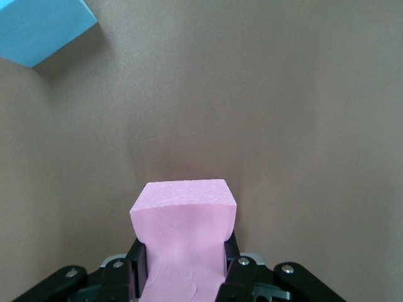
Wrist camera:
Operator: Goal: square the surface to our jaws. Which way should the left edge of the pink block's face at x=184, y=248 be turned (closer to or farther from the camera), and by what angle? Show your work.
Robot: Normal (right, down, forward): x=0.03, y=0.09, z=-1.00
Line between the fingertips: x=1.00, y=-0.01, z=0.00
Result: Turn it farther from the camera by 1 deg
